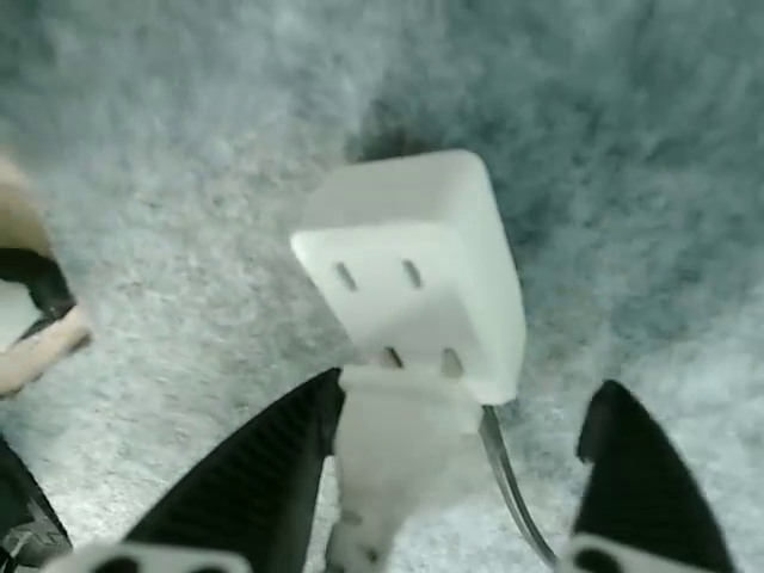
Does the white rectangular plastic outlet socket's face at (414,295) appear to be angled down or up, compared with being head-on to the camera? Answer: Down
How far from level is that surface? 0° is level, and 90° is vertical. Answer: 16 degrees
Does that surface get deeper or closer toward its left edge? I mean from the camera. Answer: Deeper
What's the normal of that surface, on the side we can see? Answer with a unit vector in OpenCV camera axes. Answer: [-0.31, 0.74, -0.60]
